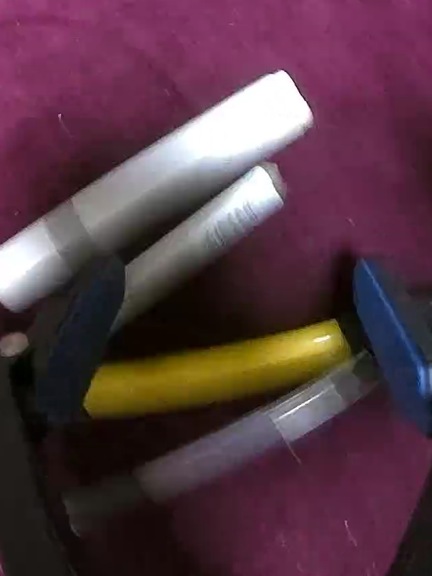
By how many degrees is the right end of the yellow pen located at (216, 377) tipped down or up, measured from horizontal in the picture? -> Up by 12°.
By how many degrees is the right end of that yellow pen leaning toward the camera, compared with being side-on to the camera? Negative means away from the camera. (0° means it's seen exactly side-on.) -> 4
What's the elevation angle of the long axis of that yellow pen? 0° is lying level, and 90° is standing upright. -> 3°.
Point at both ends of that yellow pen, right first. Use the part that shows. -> (349, 340) and (81, 398)
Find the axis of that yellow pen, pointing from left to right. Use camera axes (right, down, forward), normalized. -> x=0.97, y=-0.23, z=-0.01
